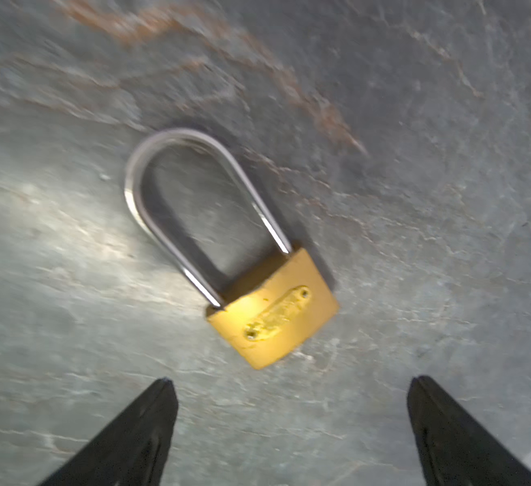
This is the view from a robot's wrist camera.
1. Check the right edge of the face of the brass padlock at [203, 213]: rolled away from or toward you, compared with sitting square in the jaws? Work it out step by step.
Normal (right, down, forward): [0.23, 0.42, -0.88]
Line between the fingertips: [1.00, 0.00, -0.07]
Result: away from me
